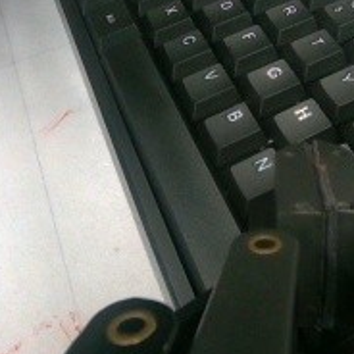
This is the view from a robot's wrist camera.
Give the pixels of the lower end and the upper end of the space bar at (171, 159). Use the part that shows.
(225, 281) and (116, 32)

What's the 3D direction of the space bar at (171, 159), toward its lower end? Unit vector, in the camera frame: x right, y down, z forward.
[0.34, 0.78, -0.52]

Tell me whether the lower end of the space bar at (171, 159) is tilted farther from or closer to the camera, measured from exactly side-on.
Closer.

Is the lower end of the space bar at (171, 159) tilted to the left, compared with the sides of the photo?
No.

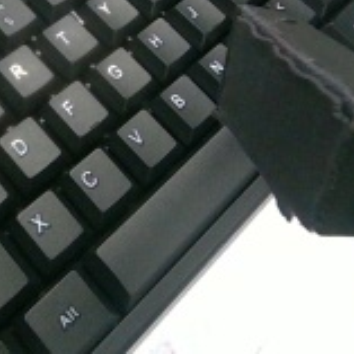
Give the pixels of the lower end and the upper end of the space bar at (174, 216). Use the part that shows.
(103, 288) and (244, 144)

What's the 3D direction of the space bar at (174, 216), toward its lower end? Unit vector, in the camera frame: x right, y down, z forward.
[-0.63, 0.62, -0.47]

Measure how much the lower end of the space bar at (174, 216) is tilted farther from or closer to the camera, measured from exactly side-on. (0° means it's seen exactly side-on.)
26° closer.

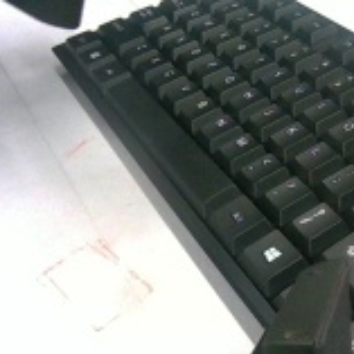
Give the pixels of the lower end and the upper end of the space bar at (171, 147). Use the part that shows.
(223, 206) and (113, 81)

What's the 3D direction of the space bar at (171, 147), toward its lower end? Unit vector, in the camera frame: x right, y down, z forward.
[0.35, 0.46, -0.82]

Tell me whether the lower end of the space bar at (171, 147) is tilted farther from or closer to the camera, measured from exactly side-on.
Closer.

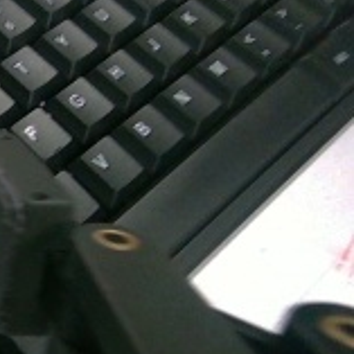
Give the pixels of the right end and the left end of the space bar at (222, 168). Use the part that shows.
(322, 77) and (141, 243)

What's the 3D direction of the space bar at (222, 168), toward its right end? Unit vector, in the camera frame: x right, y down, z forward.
[0.51, -0.53, 0.67]

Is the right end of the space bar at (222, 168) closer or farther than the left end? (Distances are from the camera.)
Farther.

